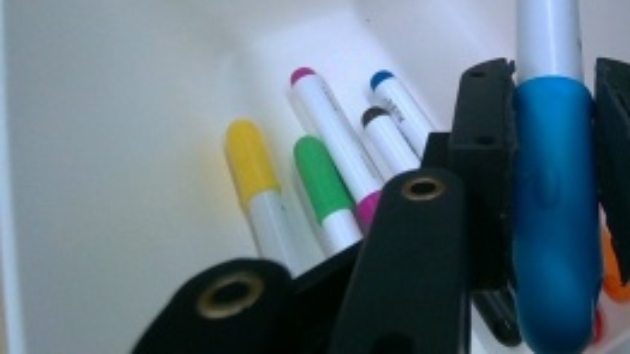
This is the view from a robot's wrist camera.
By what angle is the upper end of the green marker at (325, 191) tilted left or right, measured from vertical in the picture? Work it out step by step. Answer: Ends: upper (303, 137); lower (348, 246)
Result: Left by 23°.
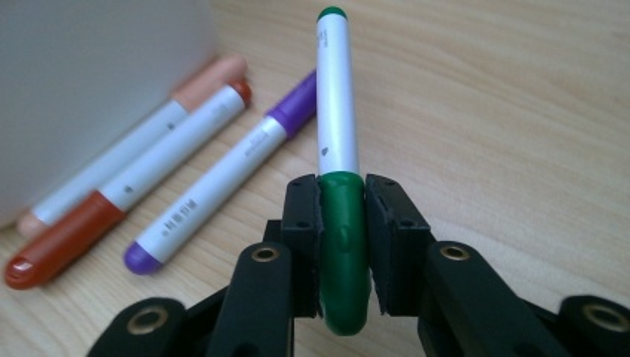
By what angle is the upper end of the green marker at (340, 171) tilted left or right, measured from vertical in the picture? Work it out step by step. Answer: Ends: upper (332, 6); lower (347, 333)
Result: Left by 3°.
